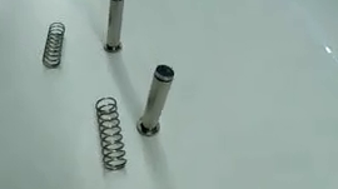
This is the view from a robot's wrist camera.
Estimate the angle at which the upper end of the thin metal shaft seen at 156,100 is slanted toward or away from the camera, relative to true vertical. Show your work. Ends: upper 167,65; lower 145,135
Axis, lower to upper (right, down, forward): x=0.23, y=-0.64, z=-0.73
Up: x=0.24, y=-0.64, z=-0.73
Result: 0°.
